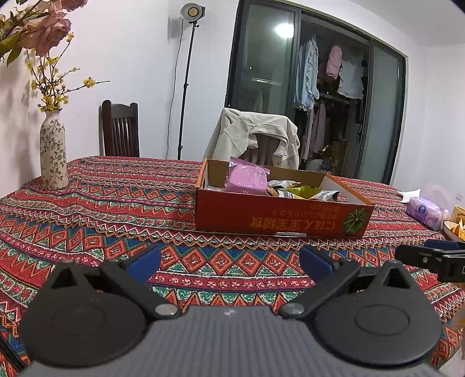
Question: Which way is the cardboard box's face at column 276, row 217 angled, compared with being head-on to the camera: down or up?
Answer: down

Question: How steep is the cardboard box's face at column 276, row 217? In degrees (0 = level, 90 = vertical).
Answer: 88 degrees

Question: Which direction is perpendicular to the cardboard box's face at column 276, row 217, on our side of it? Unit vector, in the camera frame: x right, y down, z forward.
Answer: (0.05, 0.37, -0.93)

